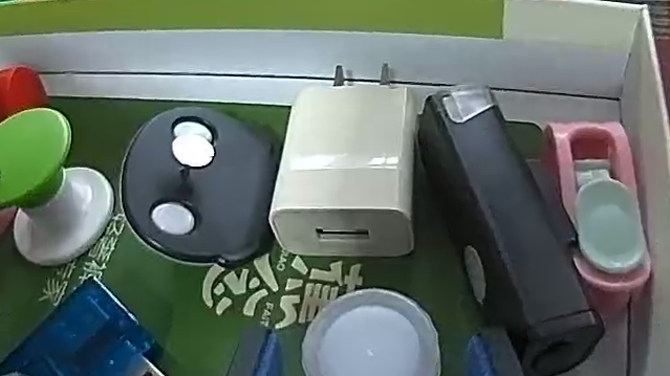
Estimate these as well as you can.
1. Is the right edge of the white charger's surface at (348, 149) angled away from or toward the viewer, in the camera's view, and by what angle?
Toward the viewer by 12 deg.
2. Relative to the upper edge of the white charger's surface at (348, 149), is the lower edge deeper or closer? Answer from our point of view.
Closer.
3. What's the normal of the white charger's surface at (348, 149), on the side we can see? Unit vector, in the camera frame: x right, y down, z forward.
x=-0.17, y=-0.60, z=-0.78
